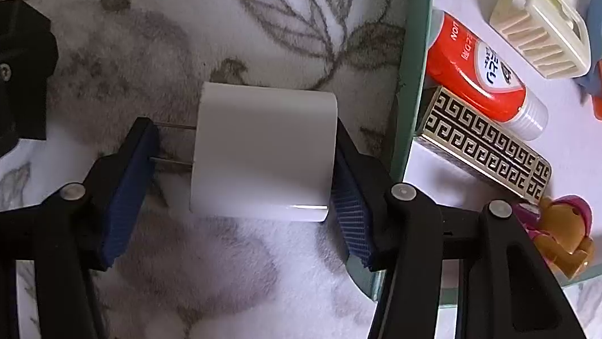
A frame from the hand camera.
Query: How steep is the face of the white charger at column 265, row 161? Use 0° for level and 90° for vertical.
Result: 4°
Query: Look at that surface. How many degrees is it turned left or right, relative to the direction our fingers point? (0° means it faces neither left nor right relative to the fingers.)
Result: left by 6°
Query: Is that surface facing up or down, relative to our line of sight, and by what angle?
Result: down by 8°
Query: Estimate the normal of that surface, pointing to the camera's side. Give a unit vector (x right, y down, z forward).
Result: [0.11, 0.17, -0.98]
